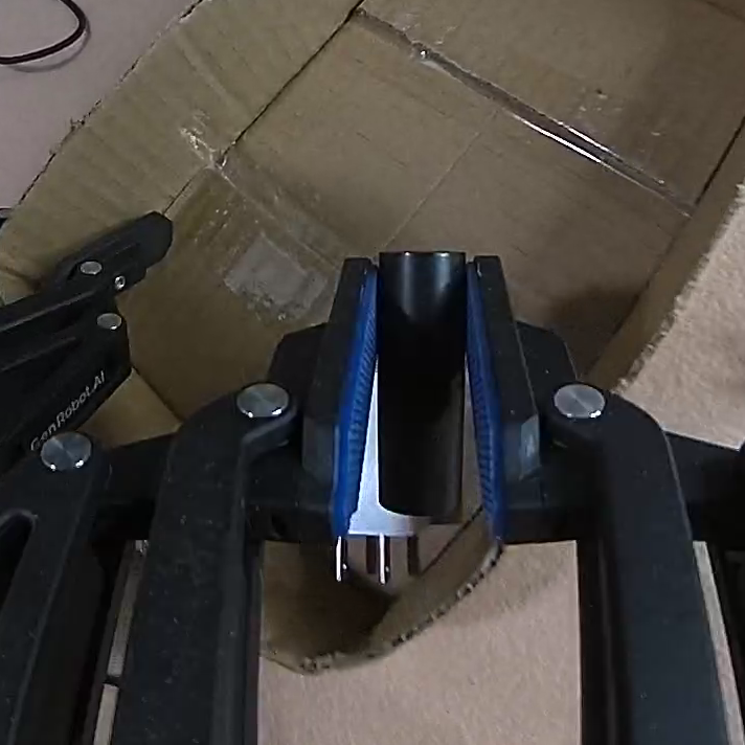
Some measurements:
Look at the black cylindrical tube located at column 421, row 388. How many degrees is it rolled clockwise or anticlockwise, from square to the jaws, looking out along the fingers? 0 deg
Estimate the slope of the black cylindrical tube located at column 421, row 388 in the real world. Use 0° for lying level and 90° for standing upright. 21 deg
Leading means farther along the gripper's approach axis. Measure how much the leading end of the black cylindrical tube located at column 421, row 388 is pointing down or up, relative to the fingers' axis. Up by 67 deg
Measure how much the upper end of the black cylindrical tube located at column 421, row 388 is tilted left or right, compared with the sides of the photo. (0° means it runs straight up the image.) 0 deg
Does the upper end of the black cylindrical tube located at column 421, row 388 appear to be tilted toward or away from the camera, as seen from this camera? Toward
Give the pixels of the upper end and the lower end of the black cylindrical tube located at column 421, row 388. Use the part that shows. column 422, row 251 and column 421, row 524
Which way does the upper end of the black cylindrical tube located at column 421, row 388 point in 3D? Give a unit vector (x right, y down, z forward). (0.00, -0.97, -0.25)
